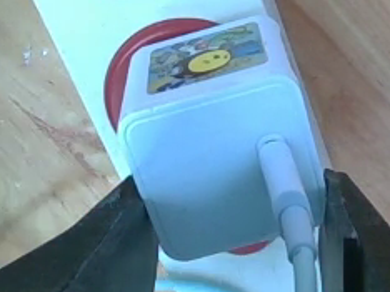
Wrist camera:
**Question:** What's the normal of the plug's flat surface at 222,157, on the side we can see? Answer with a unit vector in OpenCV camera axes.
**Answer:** (0.05, 0.43, -0.90)

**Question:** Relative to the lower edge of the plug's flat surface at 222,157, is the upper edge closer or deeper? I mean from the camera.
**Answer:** Closer.

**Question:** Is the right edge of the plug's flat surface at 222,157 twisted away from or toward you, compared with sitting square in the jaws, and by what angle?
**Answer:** 9° away.

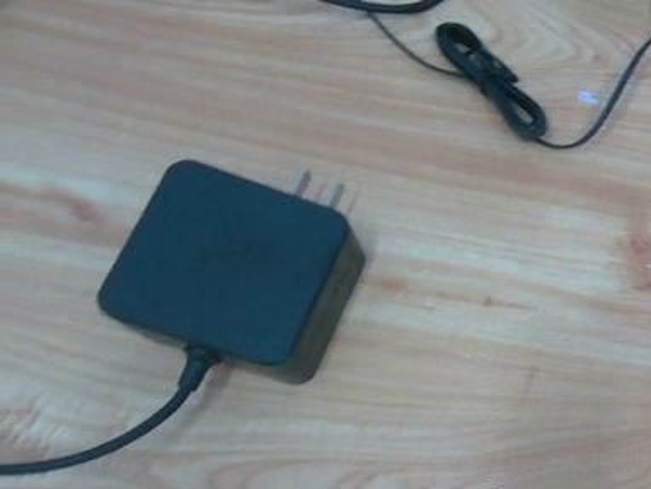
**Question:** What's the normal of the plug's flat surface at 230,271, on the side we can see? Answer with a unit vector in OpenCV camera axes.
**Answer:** (-0.22, -0.39, -0.89)

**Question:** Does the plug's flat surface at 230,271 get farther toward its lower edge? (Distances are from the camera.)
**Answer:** No.

